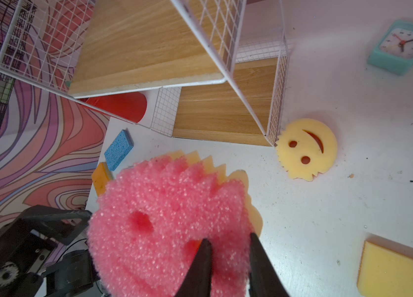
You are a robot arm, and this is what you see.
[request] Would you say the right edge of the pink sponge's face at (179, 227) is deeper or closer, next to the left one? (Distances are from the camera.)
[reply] Closer.
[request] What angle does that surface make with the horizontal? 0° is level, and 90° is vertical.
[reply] 18 deg.
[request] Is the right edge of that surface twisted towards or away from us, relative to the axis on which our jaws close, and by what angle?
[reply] Towards by 17 deg.
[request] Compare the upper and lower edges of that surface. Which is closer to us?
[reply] Upper.
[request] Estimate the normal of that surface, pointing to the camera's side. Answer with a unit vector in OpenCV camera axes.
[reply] x=-0.40, y=0.08, z=-0.91
